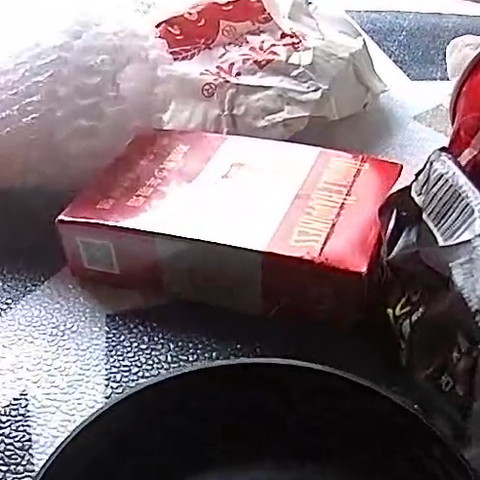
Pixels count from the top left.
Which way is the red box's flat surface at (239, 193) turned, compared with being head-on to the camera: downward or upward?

up

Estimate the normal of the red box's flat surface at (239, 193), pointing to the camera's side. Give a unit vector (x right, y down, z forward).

x=-0.06, y=-0.77, z=-0.63

